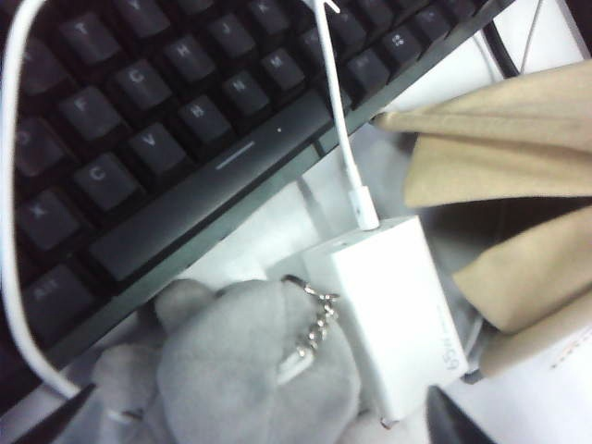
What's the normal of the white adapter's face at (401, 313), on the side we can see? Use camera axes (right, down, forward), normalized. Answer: (0.37, -0.08, -0.92)
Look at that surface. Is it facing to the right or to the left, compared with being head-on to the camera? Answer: To the right
